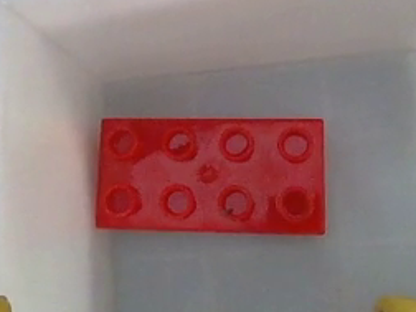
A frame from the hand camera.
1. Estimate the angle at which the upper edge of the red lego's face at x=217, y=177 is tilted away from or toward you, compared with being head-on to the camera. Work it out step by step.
Normal (right, down, forward): [-0.14, -0.04, -0.99]
Result: 0°
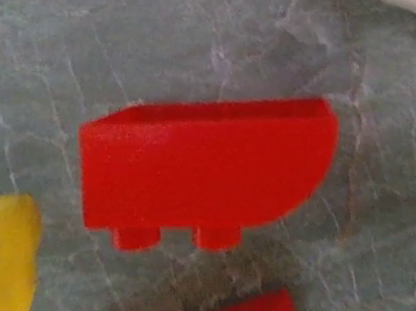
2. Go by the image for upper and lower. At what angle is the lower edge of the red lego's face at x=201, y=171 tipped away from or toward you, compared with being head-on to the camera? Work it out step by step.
Normal (right, down, forward): [-0.17, 0.22, -0.96]
Result: 14° away
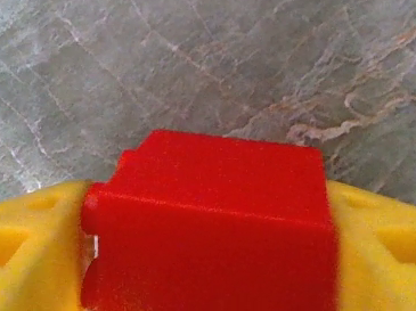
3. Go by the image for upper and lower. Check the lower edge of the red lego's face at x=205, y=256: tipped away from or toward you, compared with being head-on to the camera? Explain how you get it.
Normal (right, down, forward): [-0.13, 0.38, -0.92]
Result: away
